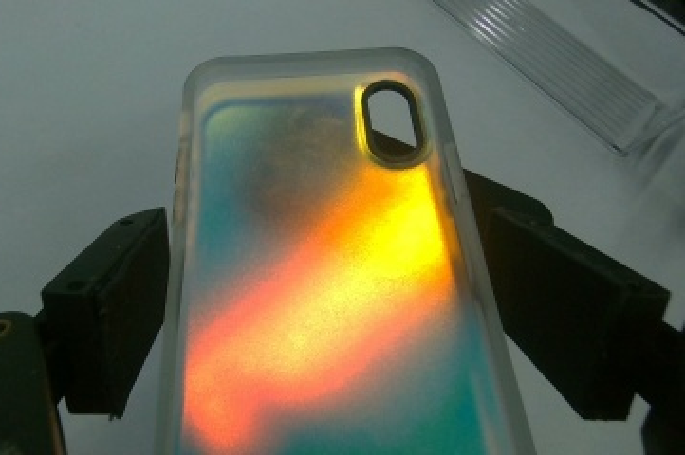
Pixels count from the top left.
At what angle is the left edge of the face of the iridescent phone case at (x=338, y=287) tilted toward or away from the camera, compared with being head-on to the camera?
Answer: 4° toward
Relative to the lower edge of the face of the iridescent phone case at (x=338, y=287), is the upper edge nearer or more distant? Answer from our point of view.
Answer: More distant
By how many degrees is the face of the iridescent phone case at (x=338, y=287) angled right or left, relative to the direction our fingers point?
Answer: 4° left
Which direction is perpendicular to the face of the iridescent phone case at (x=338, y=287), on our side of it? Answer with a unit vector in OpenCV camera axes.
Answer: [0.08, -0.39, -0.92]
